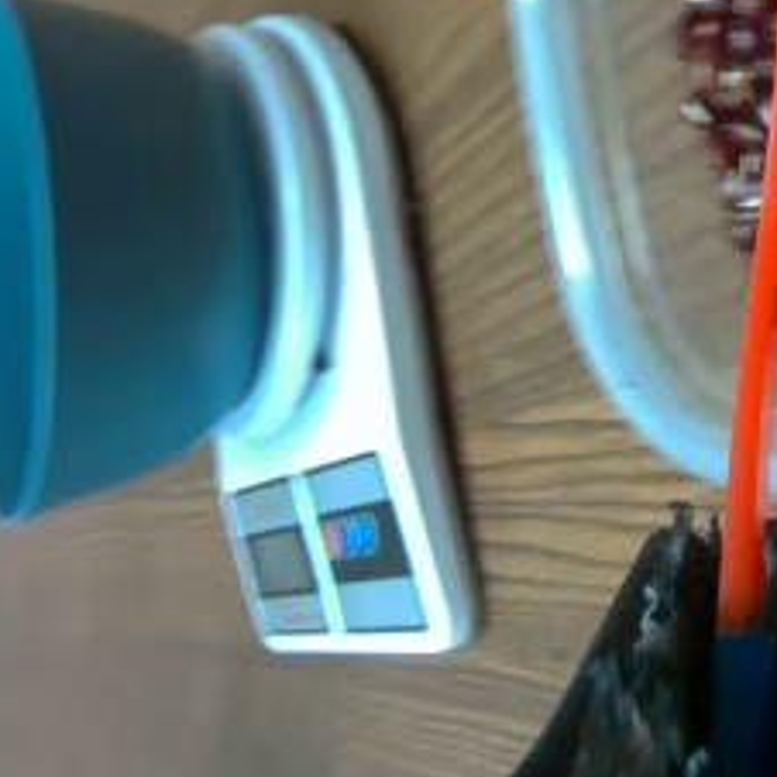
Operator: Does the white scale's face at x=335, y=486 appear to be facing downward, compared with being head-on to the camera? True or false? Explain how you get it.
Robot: Normal (right, down, forward): x=-0.87, y=0.22, z=-0.44
Result: true
